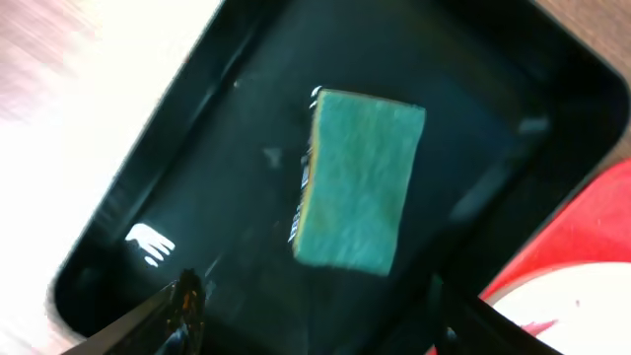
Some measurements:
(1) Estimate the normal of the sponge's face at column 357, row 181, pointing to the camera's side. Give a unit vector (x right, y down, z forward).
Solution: (-0.06, 0.19, -0.98)
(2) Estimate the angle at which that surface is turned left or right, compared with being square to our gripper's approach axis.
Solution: 3° left
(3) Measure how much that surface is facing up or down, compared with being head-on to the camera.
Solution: 12° down
